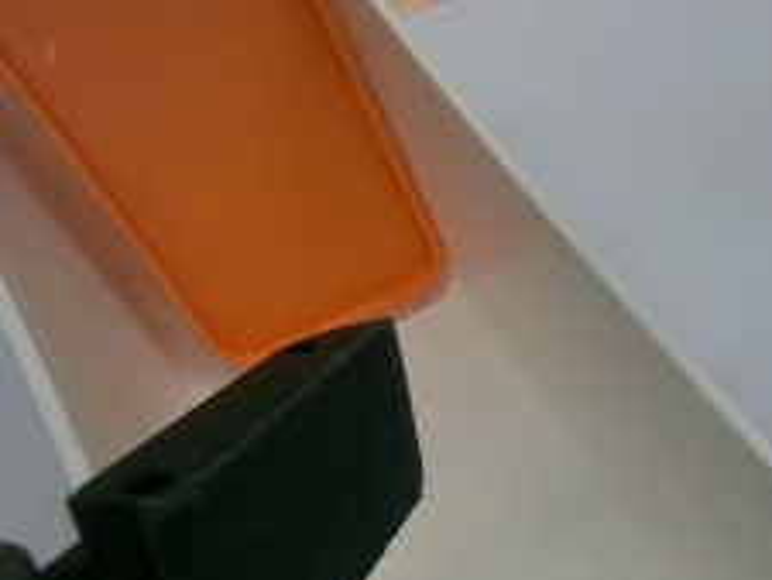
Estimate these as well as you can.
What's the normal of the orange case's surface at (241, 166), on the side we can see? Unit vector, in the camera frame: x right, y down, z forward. x=0.17, y=0.26, z=-0.95
